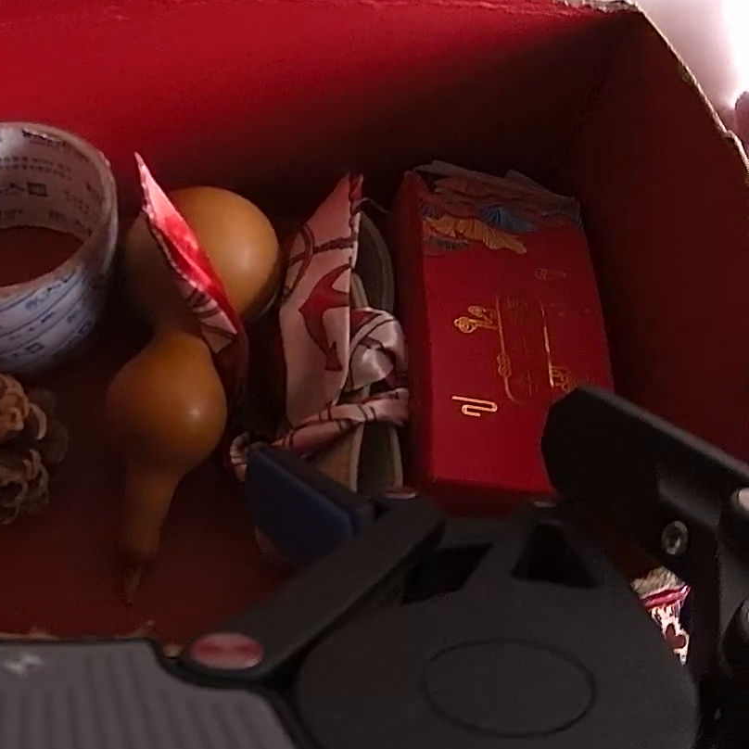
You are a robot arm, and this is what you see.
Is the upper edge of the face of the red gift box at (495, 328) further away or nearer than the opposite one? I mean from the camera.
Further away.
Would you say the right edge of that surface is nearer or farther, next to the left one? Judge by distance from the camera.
Farther.
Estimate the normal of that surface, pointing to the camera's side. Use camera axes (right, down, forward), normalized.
x=0.31, y=-0.45, z=-0.83
